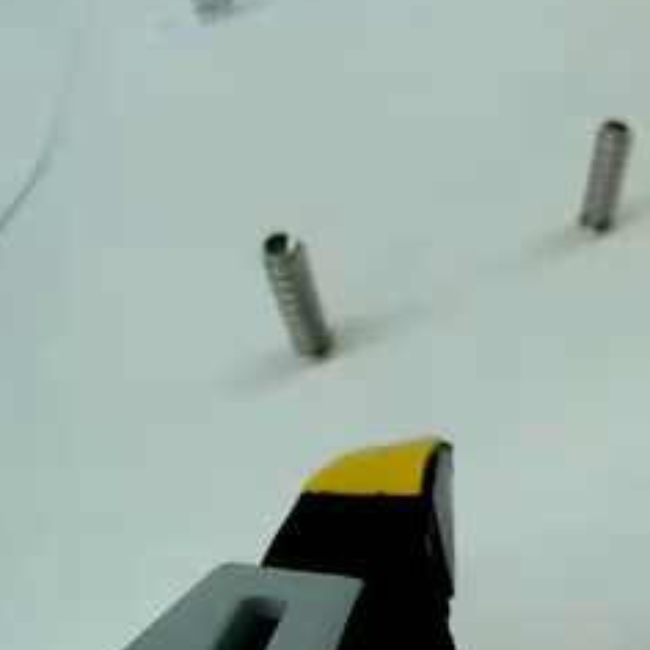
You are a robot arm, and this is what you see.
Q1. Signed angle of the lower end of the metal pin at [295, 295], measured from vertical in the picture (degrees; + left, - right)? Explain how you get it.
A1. Ends: lower [317, 357]; upper [277, 232]
Result: -17

